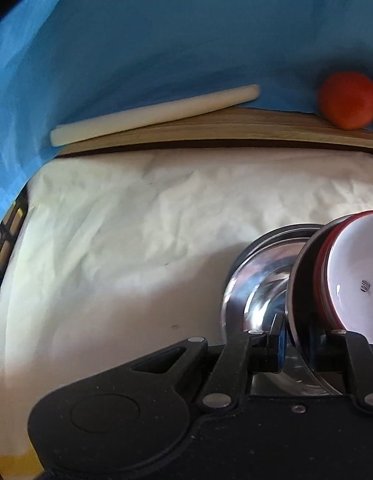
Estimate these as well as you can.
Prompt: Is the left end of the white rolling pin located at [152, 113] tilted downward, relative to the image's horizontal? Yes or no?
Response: Yes.

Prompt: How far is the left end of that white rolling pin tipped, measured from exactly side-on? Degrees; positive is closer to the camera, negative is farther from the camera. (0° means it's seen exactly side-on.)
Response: 0

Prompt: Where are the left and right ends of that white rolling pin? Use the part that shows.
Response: [50, 144] and [259, 98]

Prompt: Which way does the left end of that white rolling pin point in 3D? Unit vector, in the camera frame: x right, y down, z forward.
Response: (-0.97, 0.25, -0.04)

